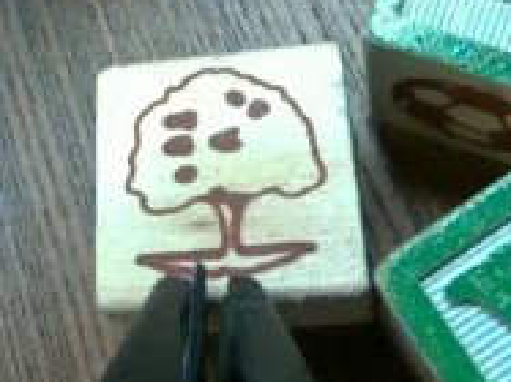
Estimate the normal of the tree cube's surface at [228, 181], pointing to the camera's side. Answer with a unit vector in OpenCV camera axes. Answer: (-0.13, -0.23, -0.97)
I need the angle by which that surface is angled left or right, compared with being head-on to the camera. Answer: left by 9 degrees
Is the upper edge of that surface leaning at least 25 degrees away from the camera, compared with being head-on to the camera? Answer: no
